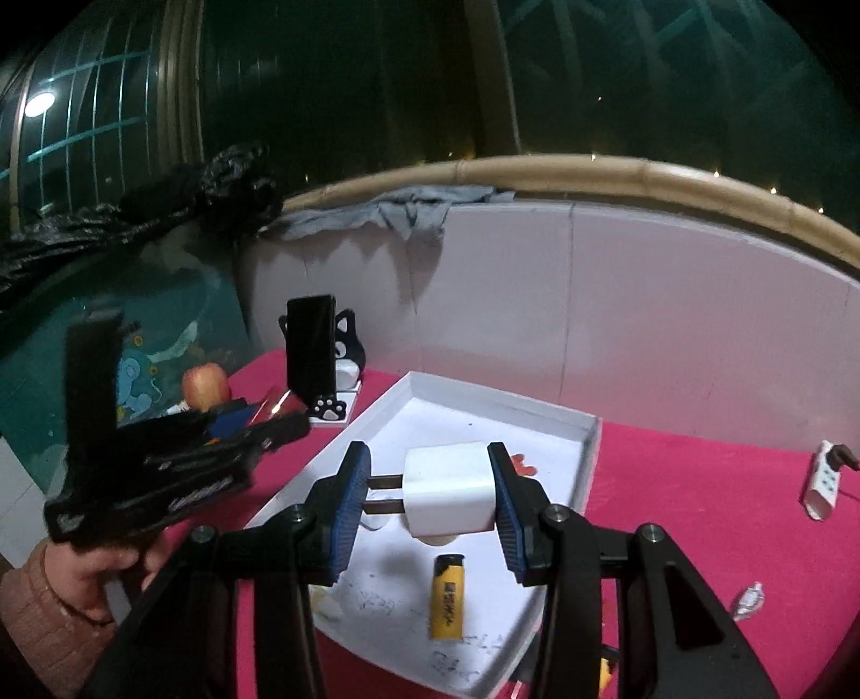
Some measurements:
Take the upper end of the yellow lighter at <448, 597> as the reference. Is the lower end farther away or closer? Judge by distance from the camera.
Closer.

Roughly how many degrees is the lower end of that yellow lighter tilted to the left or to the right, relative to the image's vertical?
2° left.

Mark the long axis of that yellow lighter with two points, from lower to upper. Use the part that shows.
<446, 640> and <449, 554>

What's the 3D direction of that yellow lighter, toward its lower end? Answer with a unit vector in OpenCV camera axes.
x=-0.05, y=0.50, z=-0.87

